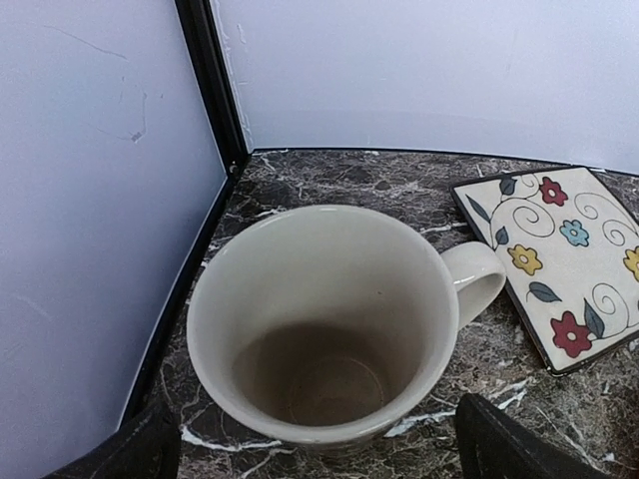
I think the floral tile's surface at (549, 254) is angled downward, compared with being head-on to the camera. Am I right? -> No.
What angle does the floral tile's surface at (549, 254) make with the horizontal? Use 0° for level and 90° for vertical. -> 1 deg.
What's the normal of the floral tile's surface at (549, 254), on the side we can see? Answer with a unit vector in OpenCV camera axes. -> [-0.08, -0.67, -0.74]
